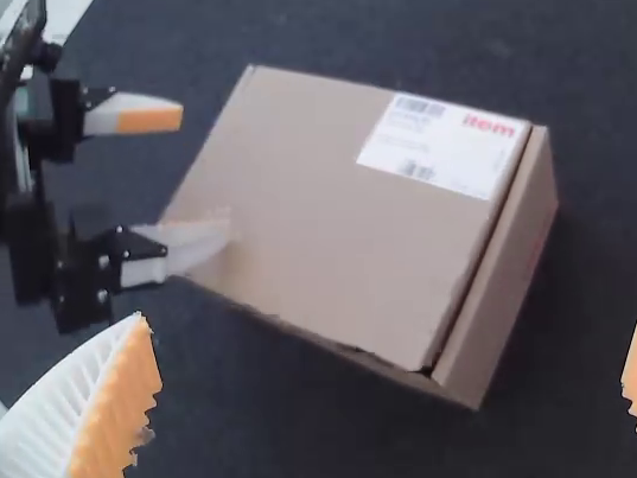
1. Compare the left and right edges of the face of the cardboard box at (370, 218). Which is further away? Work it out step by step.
Normal (right, down, forward): [-0.41, -0.37, -0.83]
Result: left
